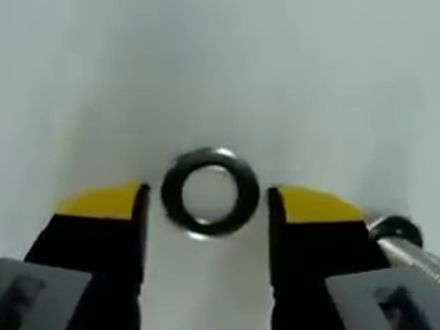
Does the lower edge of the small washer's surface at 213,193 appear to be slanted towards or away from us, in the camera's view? away from us
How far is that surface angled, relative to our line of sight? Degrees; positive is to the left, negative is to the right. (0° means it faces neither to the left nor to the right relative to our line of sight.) -1
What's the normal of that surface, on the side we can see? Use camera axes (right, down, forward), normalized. x=0.04, y=0.14, z=-0.99
